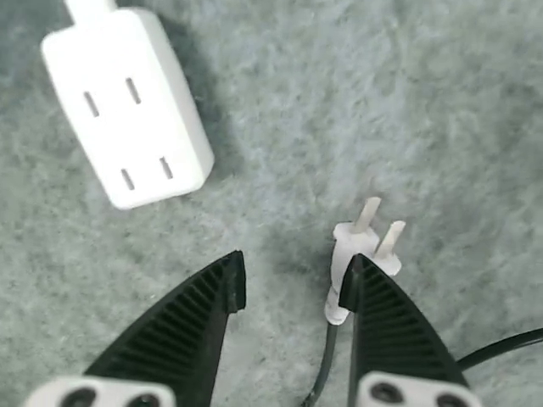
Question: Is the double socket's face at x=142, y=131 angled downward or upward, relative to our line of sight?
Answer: downward

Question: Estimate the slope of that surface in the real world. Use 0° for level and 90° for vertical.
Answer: 2°

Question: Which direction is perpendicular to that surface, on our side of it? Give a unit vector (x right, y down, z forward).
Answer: [0.00, 0.41, -0.91]

